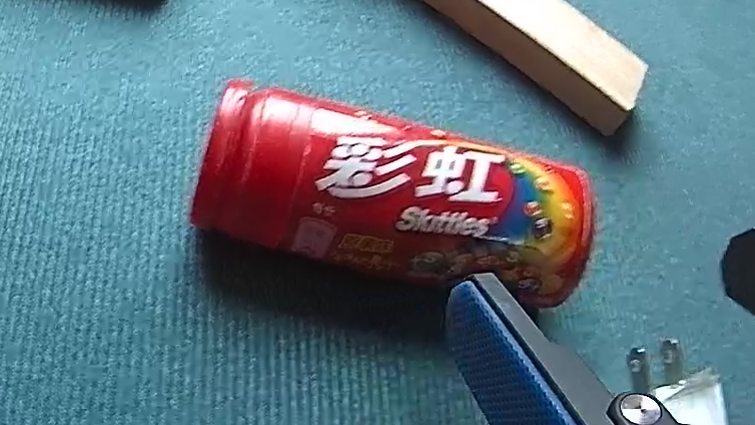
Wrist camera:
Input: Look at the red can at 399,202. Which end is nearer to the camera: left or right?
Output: The left end
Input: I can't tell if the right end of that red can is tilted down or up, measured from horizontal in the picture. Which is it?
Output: Down
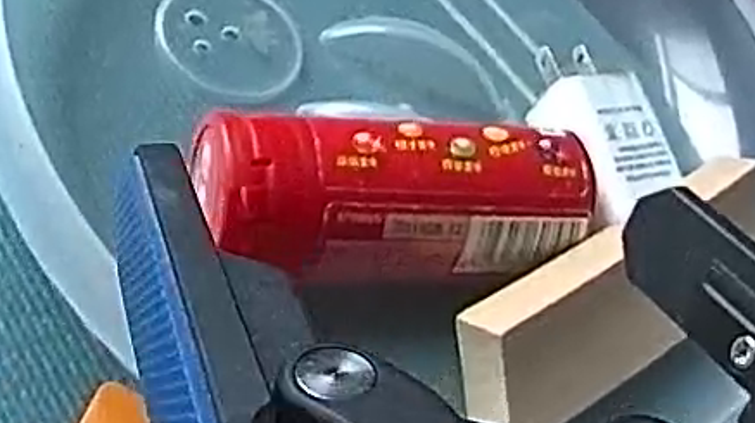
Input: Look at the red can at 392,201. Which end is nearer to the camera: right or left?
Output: The left end
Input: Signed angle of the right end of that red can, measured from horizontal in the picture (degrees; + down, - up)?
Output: 0
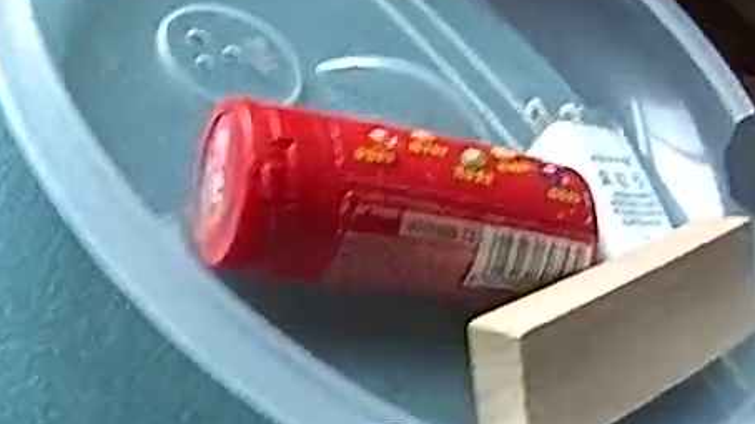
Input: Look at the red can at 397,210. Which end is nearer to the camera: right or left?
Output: The left end
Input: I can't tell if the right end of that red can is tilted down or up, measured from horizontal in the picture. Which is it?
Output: Down
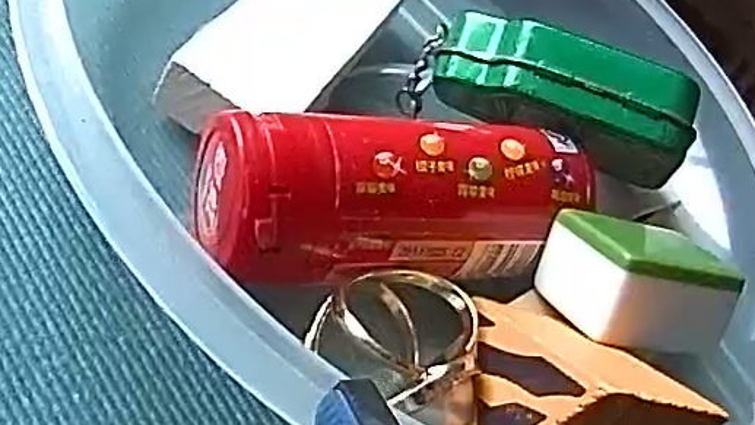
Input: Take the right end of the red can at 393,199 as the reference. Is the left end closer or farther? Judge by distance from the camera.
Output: Closer
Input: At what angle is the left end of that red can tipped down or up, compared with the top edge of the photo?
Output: 0°
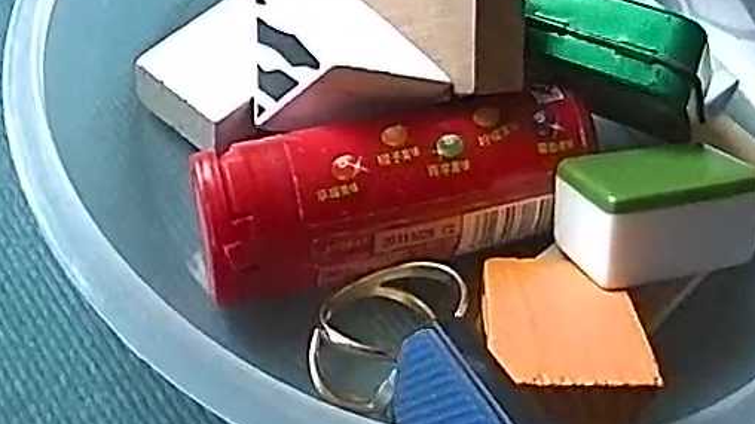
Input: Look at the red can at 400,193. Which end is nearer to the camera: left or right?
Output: The left end
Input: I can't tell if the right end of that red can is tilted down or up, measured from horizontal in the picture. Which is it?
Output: Up
